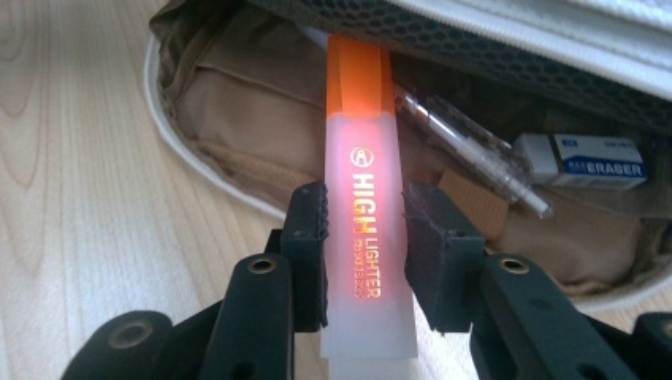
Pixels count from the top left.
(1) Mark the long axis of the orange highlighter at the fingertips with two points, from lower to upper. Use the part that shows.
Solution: (375, 379) and (355, 35)
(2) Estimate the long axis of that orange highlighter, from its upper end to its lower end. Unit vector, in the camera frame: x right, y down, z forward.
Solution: [0.02, 0.91, -0.41]
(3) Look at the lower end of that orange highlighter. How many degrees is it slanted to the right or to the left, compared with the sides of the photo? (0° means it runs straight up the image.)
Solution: 3 deg to the right
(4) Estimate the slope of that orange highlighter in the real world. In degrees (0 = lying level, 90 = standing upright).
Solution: 2 deg
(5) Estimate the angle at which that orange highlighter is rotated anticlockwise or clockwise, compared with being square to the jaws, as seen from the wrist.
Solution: 1 deg anticlockwise
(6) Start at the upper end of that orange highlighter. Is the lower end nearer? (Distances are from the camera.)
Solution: yes
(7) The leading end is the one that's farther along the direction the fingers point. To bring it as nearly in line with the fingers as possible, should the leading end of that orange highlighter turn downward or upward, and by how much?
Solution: turn it 48 deg downward
